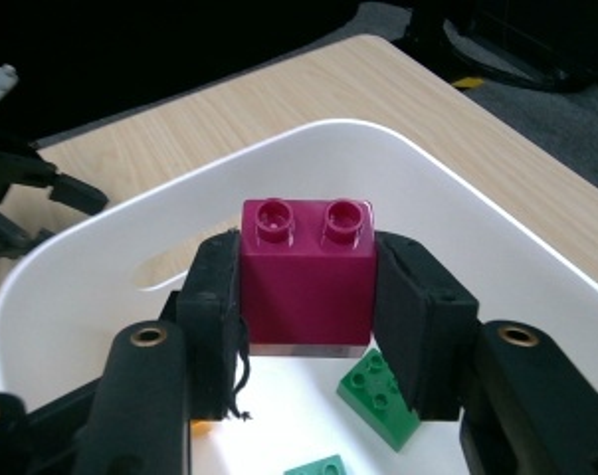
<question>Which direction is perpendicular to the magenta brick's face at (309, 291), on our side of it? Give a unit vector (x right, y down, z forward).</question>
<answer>x=0.03, y=0.33, z=-0.94</answer>
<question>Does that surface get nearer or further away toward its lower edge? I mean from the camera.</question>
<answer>further away</answer>
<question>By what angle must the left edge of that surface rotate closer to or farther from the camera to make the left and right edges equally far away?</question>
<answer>turn it 3 deg farther from the camera</answer>
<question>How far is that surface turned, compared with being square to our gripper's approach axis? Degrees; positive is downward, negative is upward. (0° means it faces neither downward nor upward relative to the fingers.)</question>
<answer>2</answer>
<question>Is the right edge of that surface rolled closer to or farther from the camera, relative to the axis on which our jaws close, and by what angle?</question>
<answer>2 deg closer</answer>
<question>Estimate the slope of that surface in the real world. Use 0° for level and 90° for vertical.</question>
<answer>55 deg</answer>
